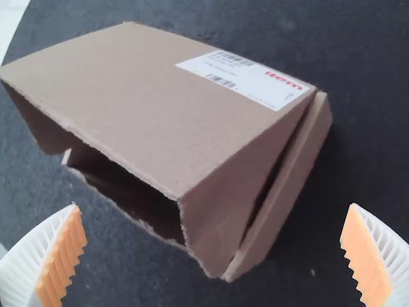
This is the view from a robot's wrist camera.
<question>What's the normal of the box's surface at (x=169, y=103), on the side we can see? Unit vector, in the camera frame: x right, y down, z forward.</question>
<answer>[0.08, -0.77, -0.64]</answer>
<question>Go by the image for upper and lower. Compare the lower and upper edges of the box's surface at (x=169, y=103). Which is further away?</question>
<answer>The upper edge.</answer>
